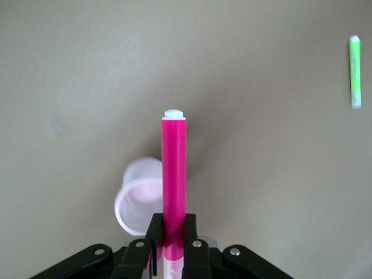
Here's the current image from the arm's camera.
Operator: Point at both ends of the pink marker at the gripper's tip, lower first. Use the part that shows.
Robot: (174, 278) and (174, 110)
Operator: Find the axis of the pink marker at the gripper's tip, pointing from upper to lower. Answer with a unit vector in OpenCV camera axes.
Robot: x=-0.02, y=0.97, z=0.23
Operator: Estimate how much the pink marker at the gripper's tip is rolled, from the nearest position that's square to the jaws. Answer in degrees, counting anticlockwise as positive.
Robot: -2
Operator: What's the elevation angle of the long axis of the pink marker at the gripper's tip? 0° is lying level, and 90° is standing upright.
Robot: 1 deg
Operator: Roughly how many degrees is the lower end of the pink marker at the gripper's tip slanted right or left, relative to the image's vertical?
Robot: 0 deg
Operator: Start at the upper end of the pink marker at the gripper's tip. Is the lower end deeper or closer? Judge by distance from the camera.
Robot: deeper
